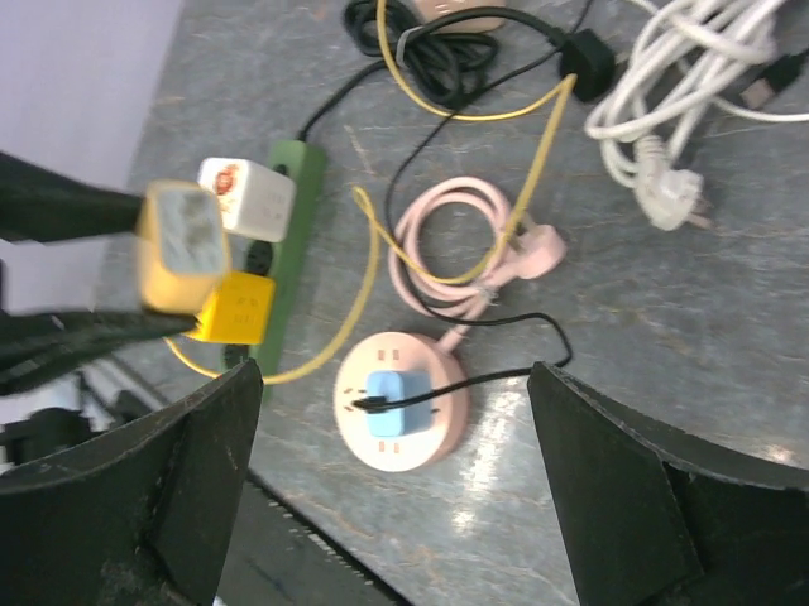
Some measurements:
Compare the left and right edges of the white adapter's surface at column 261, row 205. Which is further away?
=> Right.
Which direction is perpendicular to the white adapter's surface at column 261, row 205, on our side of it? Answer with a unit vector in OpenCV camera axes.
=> (0.84, 0.20, -0.50)
